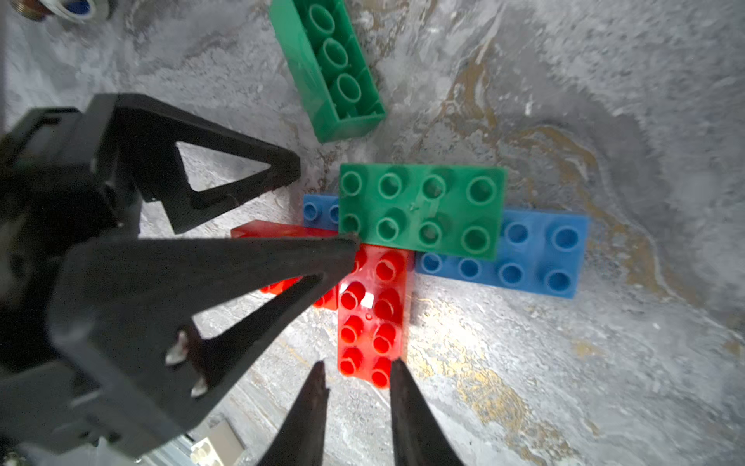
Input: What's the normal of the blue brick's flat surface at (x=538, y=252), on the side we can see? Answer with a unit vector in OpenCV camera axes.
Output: (-0.28, 0.15, -0.95)
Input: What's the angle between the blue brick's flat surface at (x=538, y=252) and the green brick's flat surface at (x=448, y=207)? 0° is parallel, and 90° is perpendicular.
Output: 7°
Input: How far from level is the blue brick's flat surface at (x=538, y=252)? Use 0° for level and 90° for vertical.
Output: 3°
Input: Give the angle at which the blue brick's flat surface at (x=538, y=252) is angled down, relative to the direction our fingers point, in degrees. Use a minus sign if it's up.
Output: -18
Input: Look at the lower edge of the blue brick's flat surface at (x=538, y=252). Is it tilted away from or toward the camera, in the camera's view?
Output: away from the camera
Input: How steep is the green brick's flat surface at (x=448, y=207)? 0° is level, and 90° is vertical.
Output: 6°
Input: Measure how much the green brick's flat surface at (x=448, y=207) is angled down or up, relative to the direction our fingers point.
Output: 20° up
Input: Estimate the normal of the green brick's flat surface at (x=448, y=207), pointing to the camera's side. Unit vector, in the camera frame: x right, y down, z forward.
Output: (-0.38, 0.12, -0.92)
